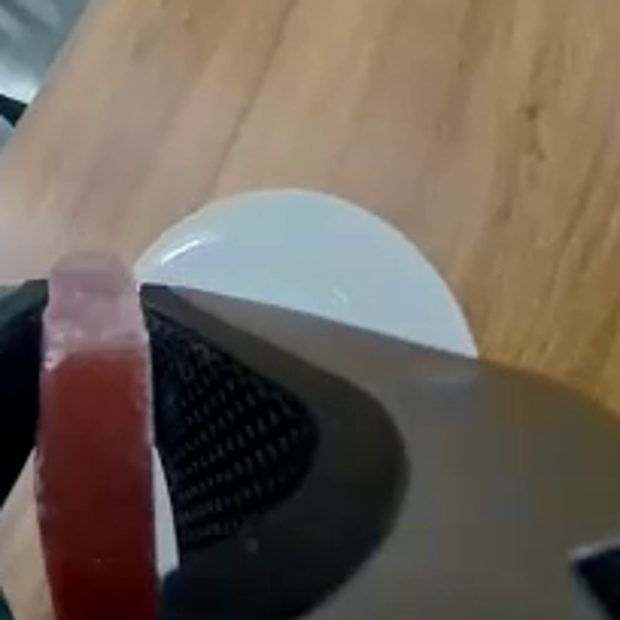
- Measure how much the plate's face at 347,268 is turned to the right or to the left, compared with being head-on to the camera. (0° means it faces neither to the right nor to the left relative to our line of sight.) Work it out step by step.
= Normal (right, down, forward): [-0.54, -0.11, -0.83]
Result: 29° left
